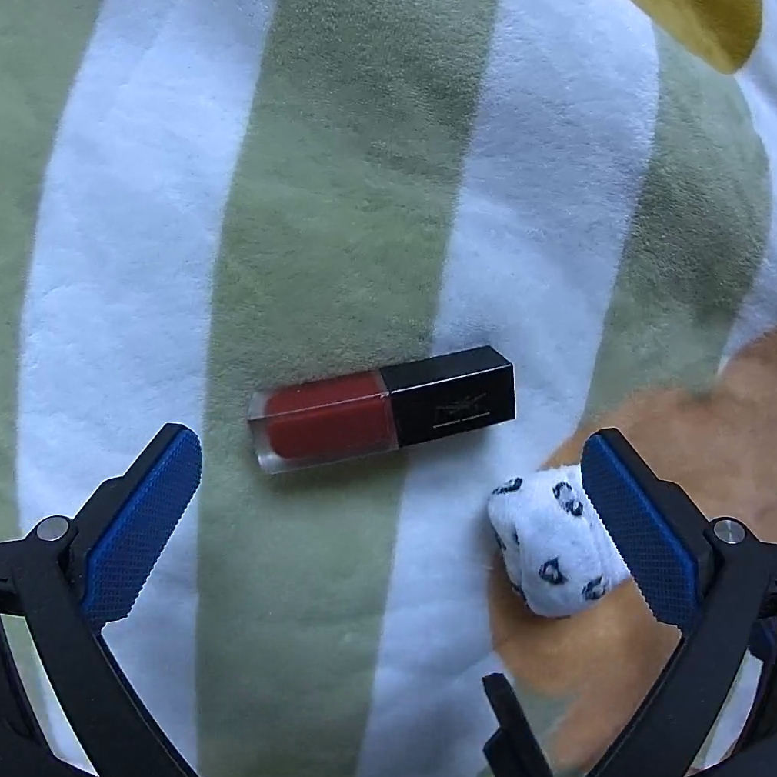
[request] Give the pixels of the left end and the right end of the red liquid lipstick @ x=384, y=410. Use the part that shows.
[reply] x=252, y=439 and x=514, y=376
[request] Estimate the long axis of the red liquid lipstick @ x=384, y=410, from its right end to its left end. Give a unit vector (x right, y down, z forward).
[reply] [-0.97, 0.23, -0.08]
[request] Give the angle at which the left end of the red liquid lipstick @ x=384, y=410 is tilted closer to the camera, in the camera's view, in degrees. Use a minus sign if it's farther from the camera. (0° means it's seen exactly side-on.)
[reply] 4
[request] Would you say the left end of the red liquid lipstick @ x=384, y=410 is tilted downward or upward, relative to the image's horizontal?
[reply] Downward.
